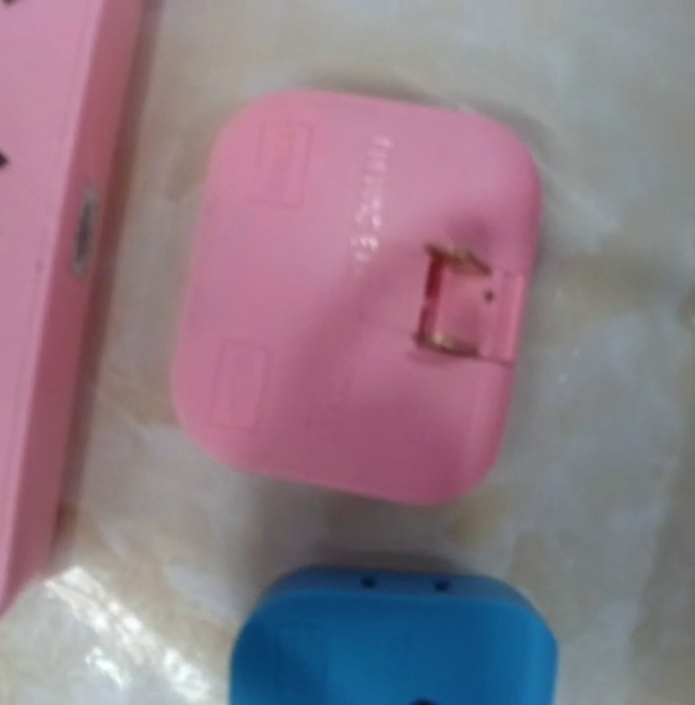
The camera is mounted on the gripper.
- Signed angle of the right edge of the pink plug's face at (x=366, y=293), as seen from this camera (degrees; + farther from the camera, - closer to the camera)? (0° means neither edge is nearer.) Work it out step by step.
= Normal (right, down, forward): (-0.02, -0.02, -1.00)
Result: 0
